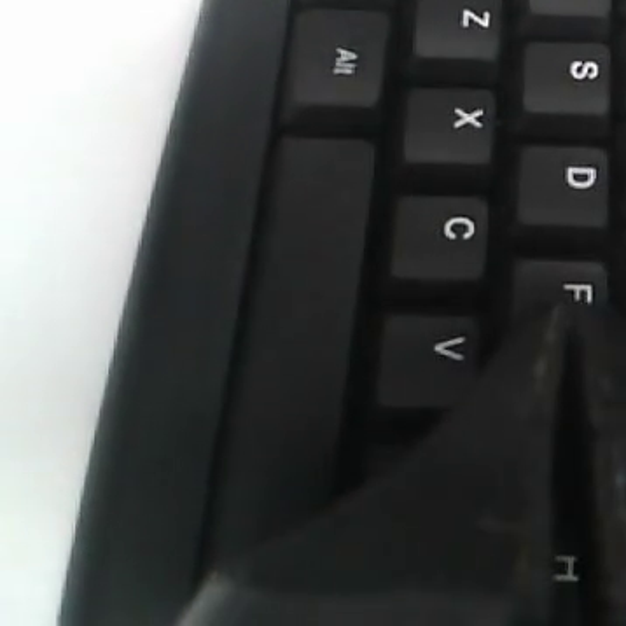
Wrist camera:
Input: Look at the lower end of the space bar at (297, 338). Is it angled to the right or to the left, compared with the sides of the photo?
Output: Left
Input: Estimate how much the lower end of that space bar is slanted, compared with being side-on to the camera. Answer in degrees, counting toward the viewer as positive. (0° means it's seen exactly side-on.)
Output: 8
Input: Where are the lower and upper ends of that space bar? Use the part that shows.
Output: (256, 566) and (333, 136)
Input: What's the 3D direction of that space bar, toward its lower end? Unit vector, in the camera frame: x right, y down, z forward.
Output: (-0.14, 0.98, -0.16)
